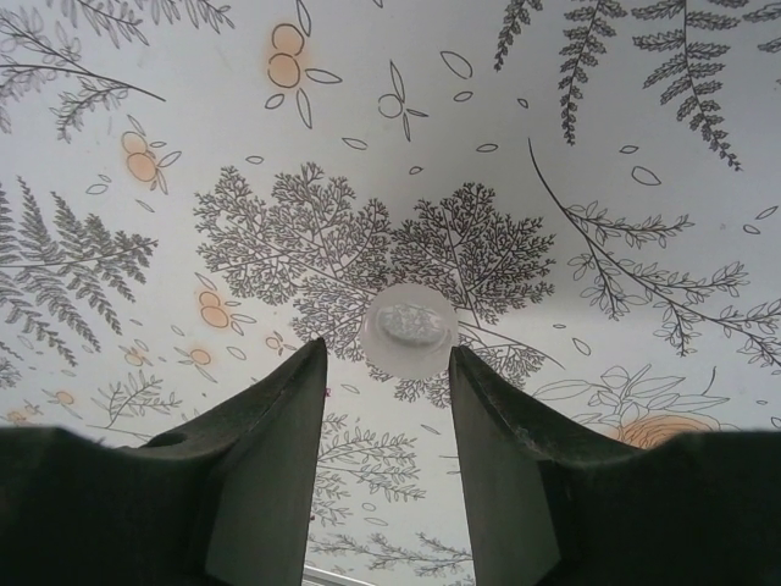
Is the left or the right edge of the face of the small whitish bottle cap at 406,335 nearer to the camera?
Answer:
The right edge.
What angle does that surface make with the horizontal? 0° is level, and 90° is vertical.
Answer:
3°.
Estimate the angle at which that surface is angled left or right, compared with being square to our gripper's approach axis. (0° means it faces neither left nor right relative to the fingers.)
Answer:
Left by 12°.
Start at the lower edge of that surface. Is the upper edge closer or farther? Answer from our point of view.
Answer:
Closer.
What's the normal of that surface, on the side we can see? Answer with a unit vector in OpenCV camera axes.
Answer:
(-0.21, 0.47, -0.86)
